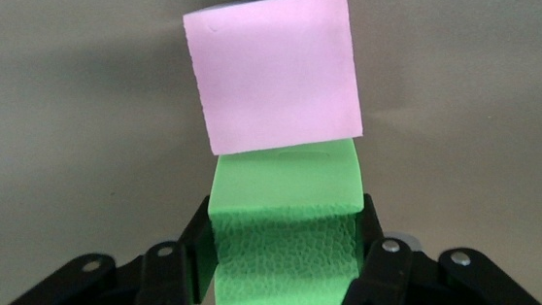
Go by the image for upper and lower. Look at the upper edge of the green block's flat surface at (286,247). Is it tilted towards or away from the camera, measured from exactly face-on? towards the camera
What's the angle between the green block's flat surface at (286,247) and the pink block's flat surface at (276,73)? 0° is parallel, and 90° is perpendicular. 4°
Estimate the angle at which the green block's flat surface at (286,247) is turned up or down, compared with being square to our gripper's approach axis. 6° down
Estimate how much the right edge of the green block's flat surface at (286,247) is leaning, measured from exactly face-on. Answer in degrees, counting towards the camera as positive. 2
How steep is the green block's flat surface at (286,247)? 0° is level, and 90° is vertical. 4°
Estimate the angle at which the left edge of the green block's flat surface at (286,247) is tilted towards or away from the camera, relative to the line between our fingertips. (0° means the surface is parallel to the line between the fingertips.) 1° towards the camera
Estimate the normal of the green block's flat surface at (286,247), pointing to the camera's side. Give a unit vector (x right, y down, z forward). (-0.07, 0.42, -0.91)
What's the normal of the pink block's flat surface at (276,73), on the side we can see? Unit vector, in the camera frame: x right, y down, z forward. (-0.13, 0.44, -0.89)
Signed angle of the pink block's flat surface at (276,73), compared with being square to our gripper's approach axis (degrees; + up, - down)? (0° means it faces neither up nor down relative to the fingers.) -7
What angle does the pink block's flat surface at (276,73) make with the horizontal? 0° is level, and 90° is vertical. 0°
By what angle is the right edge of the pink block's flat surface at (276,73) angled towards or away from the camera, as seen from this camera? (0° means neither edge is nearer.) 7° towards the camera
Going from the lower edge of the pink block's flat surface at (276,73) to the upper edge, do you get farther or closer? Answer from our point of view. closer
